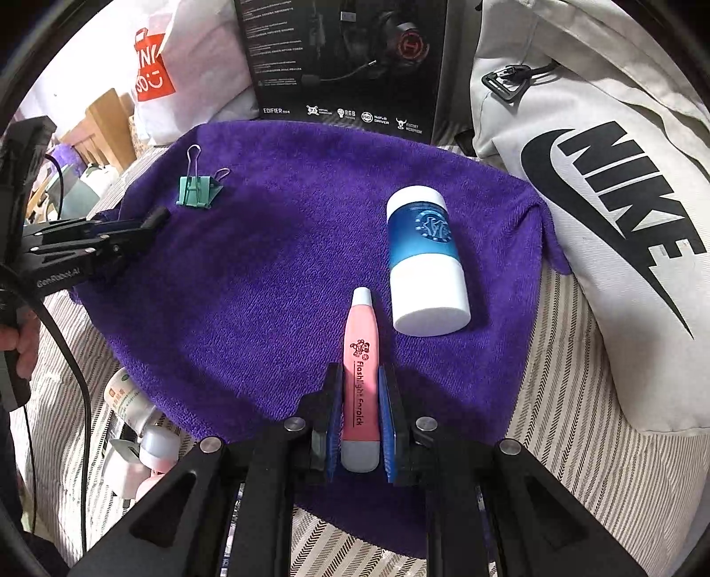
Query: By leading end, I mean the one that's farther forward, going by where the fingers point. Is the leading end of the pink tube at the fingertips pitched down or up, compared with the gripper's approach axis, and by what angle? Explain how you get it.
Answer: Ends: upper 363,287; lower 359,472
Axis, lower to upper (right, down, forward): [0.03, -0.86, 0.51]
Fingers: [0.02, -0.21, 0.98]
Result: 47 degrees up
